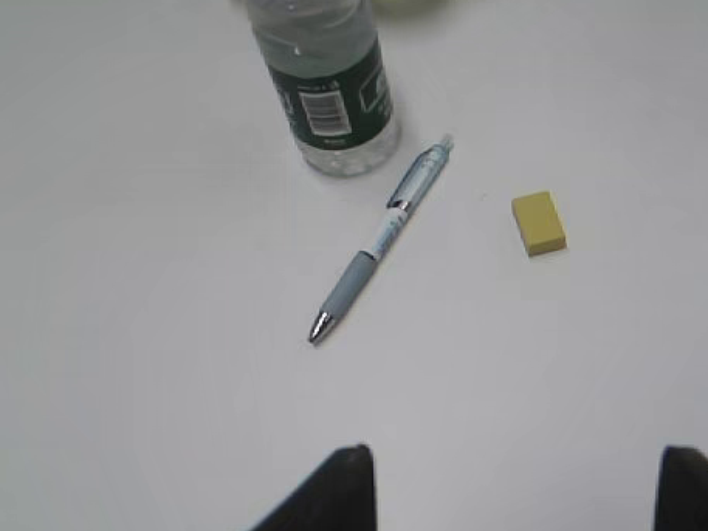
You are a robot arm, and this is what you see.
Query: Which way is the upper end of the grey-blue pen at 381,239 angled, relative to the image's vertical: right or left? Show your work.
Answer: Ends: upper 448,134; lower 312,343
Result: Right.
